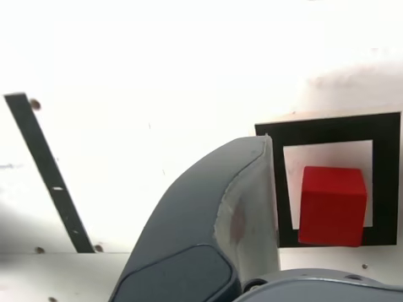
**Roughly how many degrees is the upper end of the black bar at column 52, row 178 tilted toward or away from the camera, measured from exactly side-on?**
Toward the camera by 16 degrees.

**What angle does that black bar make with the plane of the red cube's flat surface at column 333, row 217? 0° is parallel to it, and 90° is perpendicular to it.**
2 degrees.

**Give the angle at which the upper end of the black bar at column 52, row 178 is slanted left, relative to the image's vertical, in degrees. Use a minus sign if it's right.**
24

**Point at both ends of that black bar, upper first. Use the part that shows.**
column 14, row 93 and column 86, row 255

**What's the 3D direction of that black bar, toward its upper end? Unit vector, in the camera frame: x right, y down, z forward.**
[-0.22, -0.93, -0.31]

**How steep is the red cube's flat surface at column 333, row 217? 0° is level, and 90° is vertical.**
3 degrees.

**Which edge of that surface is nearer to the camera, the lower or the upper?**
The upper edge.

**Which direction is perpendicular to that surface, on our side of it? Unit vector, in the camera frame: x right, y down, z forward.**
[-0.34, 0.33, -0.88]

